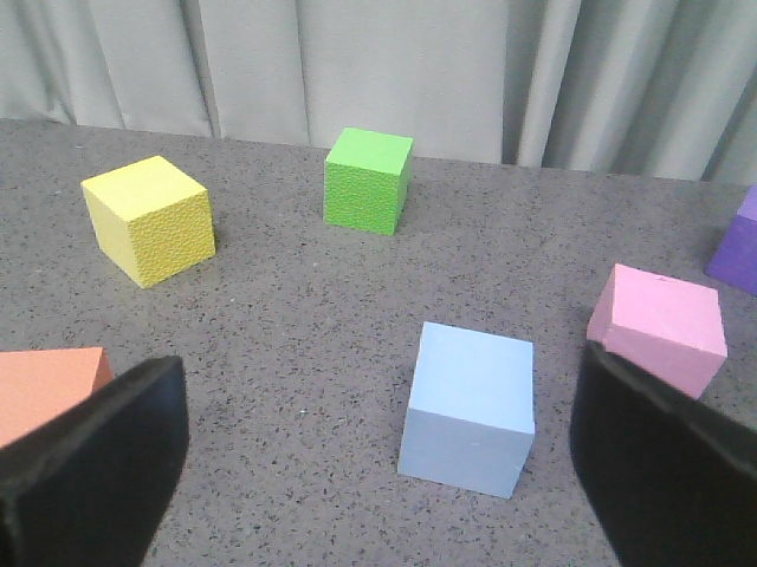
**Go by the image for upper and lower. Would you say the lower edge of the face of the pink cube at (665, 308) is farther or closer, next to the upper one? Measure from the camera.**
Closer

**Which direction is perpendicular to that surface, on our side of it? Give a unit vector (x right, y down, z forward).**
[0.06, -0.74, -0.67]

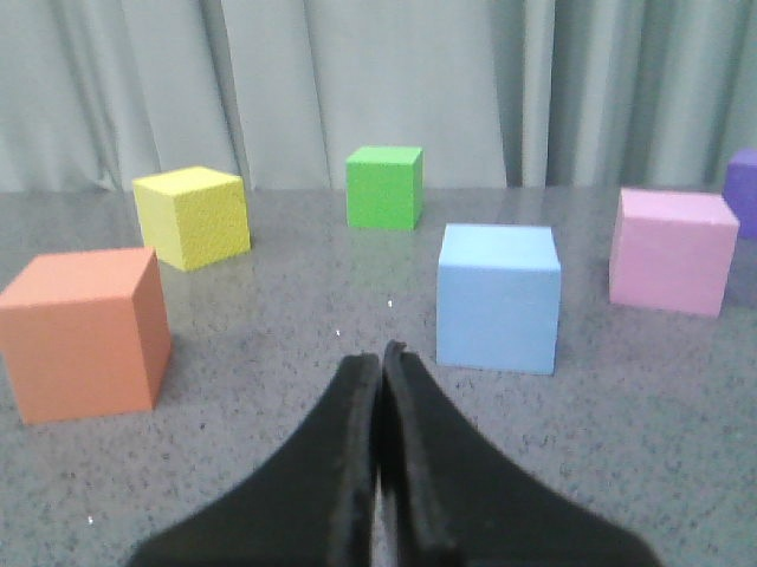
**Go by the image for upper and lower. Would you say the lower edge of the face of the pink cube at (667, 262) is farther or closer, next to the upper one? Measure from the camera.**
Farther

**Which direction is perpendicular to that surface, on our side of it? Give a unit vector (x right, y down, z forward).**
[-0.34, 0.39, -0.85]

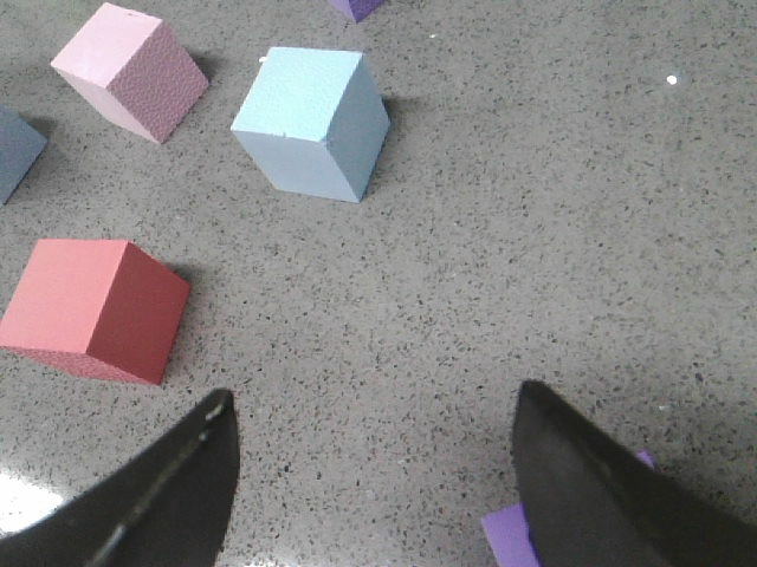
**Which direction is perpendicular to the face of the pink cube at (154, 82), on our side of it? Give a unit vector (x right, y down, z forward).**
[0.81, 0.40, -0.42]

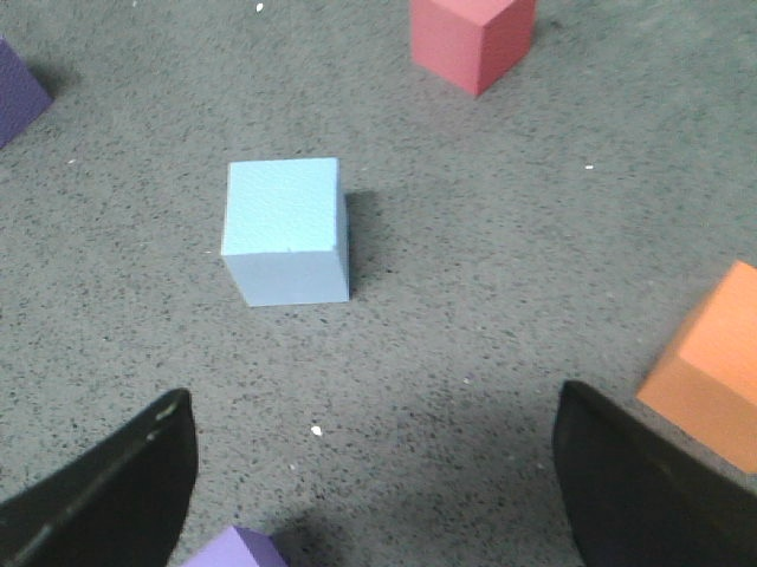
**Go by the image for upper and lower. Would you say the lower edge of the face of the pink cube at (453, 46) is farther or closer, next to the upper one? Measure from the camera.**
Farther

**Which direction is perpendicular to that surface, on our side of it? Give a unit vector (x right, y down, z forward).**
[-0.68, 0.68, -0.29]

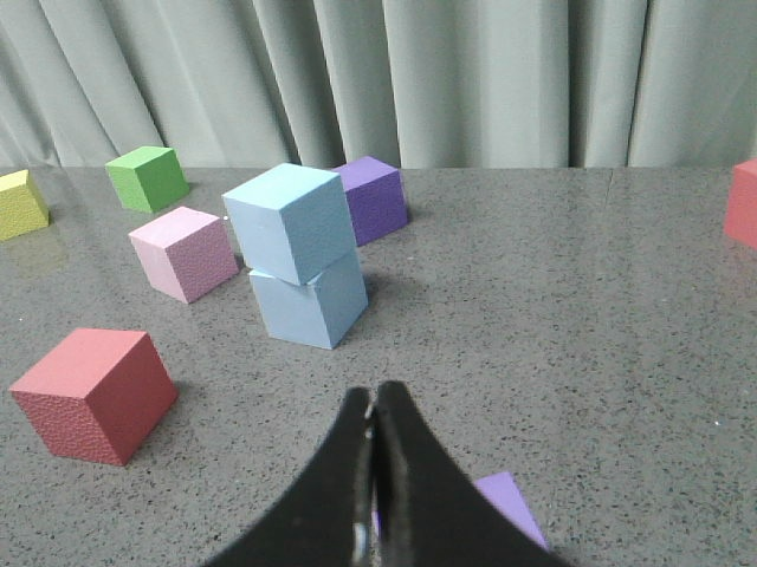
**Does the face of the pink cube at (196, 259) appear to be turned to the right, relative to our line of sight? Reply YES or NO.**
YES

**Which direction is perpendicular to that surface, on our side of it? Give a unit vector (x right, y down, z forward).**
[0.76, 0.25, -0.60]

